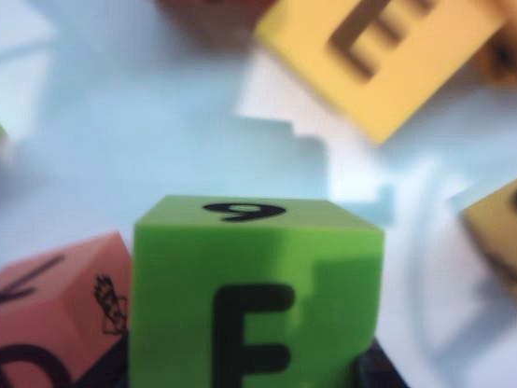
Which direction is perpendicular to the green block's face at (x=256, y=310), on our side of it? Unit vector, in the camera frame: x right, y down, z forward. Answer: (0.07, -0.04, -1.00)
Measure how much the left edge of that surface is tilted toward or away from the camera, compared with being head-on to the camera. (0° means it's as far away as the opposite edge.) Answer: 4° toward
